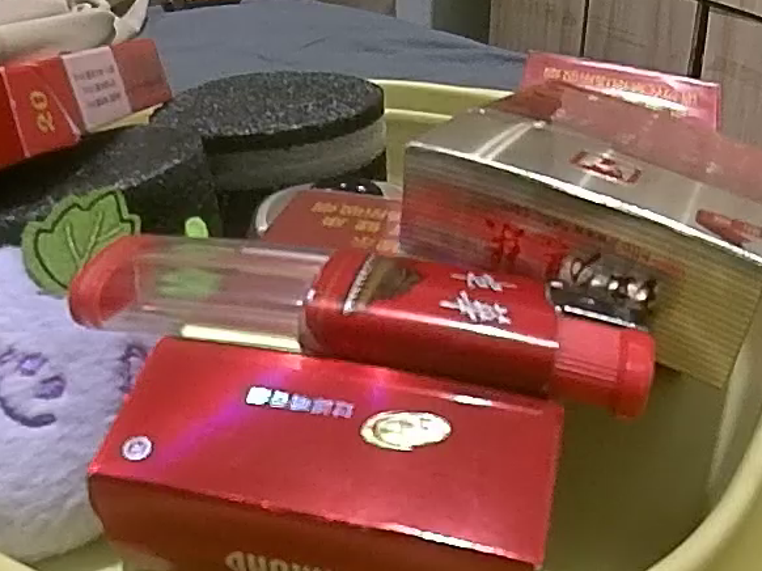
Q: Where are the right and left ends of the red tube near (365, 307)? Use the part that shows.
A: (653, 375) and (71, 272)
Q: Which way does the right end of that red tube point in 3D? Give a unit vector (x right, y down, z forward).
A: x=0.95, y=0.16, z=-0.27
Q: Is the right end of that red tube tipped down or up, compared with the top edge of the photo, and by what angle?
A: 10° down
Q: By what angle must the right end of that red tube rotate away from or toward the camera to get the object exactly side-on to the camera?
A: Turn it 19° away from the camera
